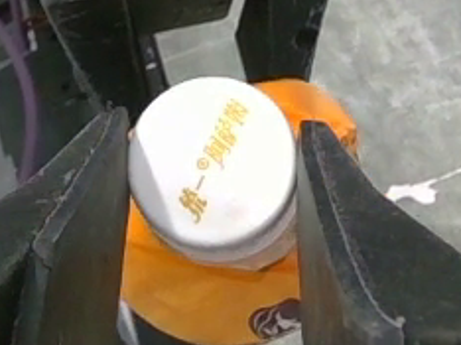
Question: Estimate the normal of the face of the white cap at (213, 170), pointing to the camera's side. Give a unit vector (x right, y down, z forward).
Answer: x=-0.11, y=-0.20, z=-0.97

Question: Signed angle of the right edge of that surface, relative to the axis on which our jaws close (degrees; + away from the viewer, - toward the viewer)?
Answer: -5

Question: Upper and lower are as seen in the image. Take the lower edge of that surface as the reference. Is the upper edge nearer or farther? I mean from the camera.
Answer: farther

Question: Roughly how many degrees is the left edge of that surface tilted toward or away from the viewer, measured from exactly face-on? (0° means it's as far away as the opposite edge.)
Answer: away by 8°

